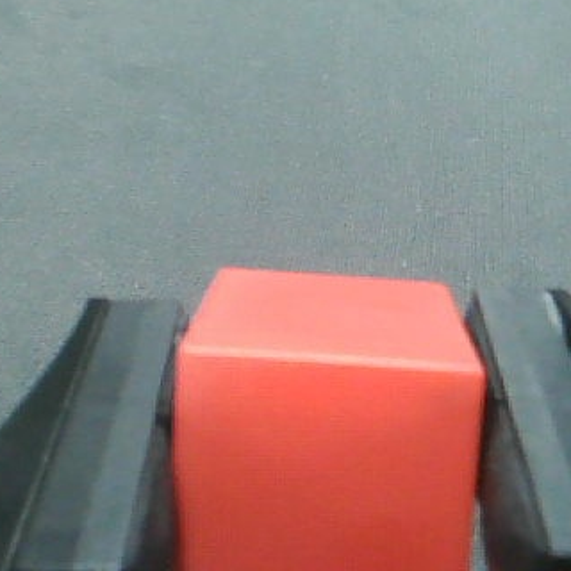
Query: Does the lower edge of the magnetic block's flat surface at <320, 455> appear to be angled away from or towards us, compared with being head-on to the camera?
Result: Away from us.
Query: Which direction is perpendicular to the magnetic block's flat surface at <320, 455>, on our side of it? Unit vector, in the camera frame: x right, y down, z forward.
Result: [-0.03, 0.36, -0.93]
